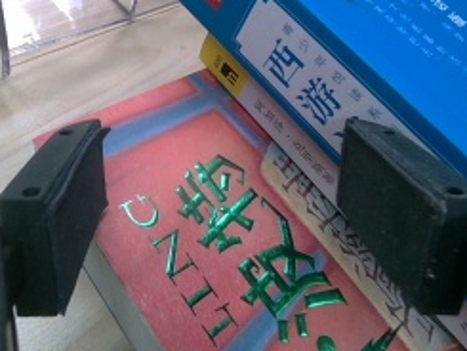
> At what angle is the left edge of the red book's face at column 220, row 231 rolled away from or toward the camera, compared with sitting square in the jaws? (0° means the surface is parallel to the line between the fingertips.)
17° toward.
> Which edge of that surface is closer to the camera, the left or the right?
Left.
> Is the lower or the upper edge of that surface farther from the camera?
Upper.
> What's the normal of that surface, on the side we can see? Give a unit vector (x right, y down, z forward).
x=0.38, y=-0.46, z=-0.80
